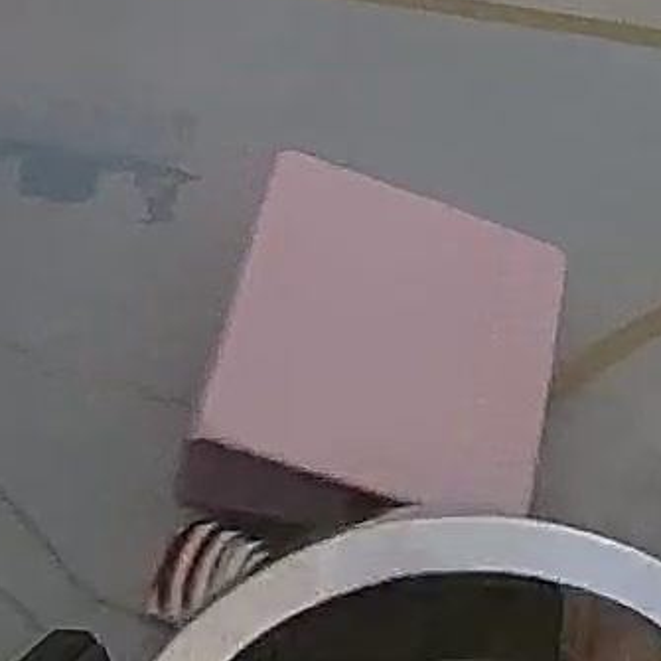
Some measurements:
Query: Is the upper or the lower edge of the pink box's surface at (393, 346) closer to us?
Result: Lower
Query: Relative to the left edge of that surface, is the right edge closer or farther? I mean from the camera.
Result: Farther
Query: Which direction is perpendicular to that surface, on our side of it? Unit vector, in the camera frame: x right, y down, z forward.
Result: x=0.30, y=-0.37, z=-0.88
